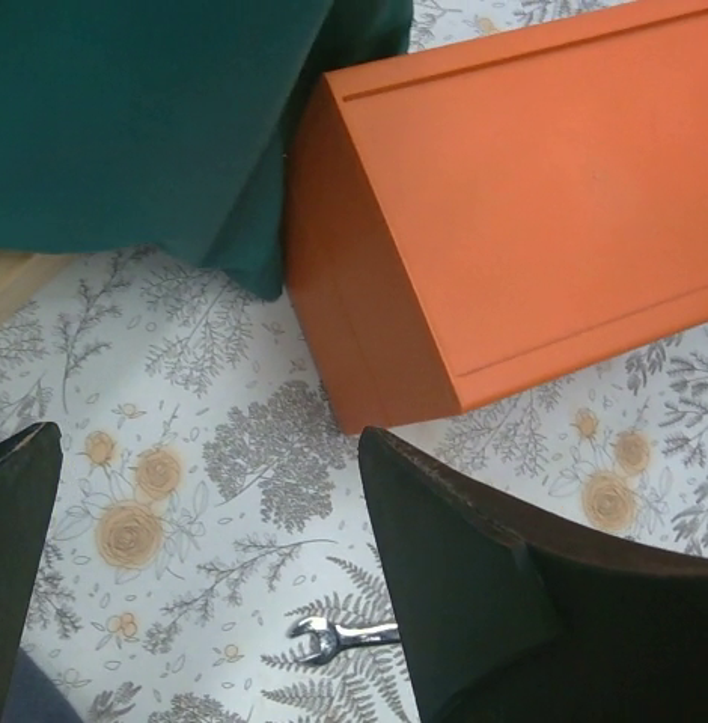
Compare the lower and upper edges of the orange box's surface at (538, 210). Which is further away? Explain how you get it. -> Normal (right, down, forward): (0.36, -0.20, -0.91)
Result: the upper edge
